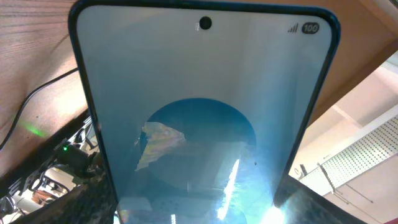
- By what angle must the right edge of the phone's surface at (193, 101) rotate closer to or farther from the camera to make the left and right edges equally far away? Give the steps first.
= Normal (right, down, forward): [-0.02, 0.47, -0.88]
Result: Turn it 3 degrees farther from the camera.
